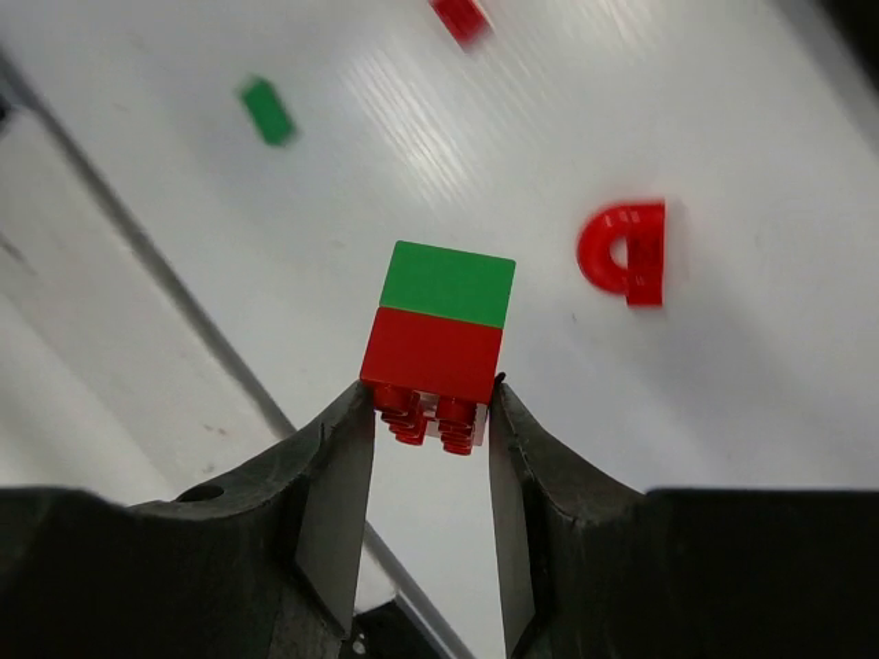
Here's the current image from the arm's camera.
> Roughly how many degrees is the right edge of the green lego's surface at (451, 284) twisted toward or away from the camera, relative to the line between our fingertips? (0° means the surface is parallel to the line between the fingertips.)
0°.
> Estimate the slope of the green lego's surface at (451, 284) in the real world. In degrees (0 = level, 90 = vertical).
44°.
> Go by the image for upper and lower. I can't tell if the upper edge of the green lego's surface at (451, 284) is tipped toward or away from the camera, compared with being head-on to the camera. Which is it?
Away from the camera.
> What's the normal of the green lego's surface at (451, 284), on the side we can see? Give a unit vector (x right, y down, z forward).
[-0.03, -0.39, -0.92]
